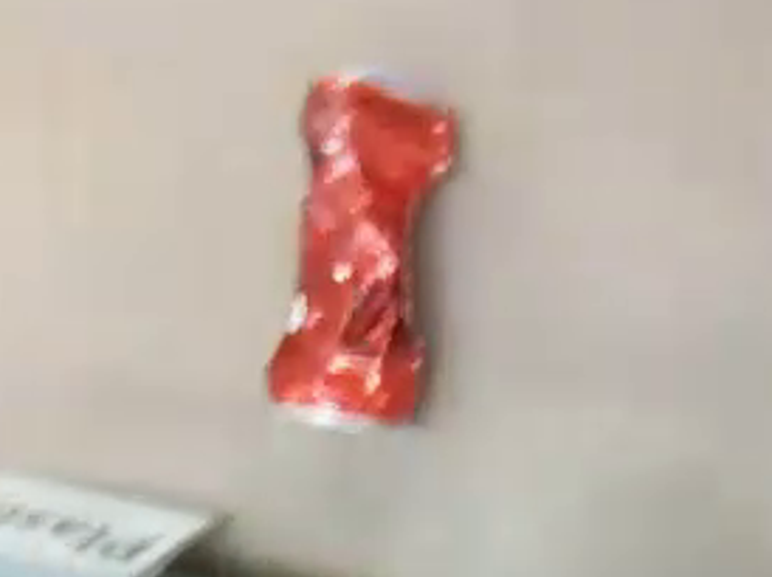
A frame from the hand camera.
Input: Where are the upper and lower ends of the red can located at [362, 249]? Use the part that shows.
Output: [381, 78] and [343, 420]
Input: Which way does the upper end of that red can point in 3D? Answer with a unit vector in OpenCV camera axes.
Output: (0.10, -0.97, 0.23)
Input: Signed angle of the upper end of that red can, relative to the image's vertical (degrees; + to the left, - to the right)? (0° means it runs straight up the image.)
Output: -6
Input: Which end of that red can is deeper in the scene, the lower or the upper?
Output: upper
